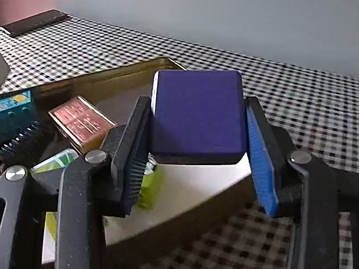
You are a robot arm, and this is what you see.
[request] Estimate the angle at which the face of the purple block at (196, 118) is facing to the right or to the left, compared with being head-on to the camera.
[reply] 0°
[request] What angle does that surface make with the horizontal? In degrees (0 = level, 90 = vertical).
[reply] 33°
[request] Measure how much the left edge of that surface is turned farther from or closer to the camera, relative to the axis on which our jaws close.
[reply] Farther from the camera by 1°
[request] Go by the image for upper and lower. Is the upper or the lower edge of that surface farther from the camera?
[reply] The upper edge
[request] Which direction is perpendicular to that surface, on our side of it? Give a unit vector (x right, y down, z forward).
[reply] [-0.06, -0.26, -0.96]
